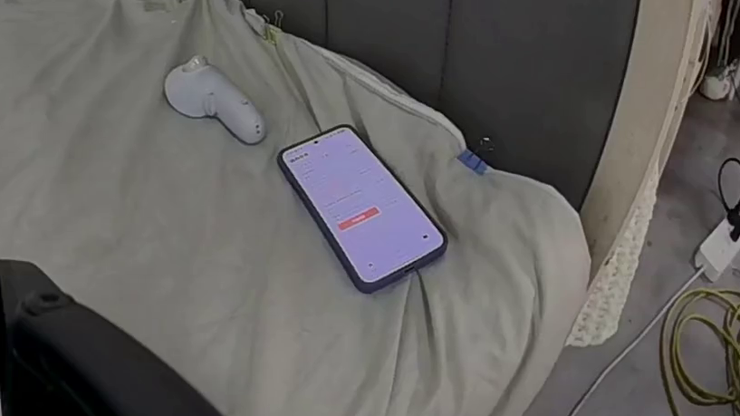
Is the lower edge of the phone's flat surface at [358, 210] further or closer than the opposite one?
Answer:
Closer.
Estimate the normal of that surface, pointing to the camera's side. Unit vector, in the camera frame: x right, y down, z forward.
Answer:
(0.06, -0.67, -0.74)
